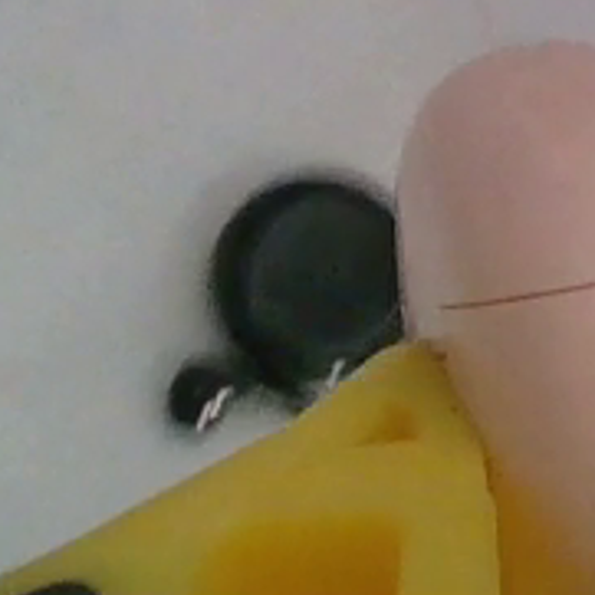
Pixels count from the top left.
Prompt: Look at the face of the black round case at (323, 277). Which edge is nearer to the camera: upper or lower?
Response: Lower.

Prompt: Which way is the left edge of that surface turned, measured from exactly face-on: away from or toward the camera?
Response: Toward.

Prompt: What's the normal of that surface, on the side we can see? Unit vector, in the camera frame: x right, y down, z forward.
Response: (0.24, -0.20, -0.95)

